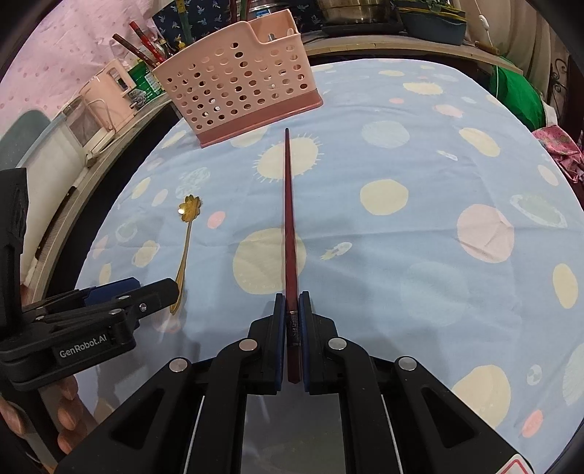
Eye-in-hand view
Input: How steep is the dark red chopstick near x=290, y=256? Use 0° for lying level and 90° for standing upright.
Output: 2°
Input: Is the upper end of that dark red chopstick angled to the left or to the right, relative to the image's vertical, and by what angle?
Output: 2° left
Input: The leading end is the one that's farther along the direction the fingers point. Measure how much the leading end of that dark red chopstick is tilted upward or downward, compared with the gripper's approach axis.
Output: 40° up
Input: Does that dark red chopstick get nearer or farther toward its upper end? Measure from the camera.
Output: farther
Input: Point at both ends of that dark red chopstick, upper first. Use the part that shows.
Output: x=286, y=128 and x=295, y=383
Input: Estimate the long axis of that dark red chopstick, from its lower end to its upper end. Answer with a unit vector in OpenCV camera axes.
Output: x=-0.03, y=-0.80, z=0.60
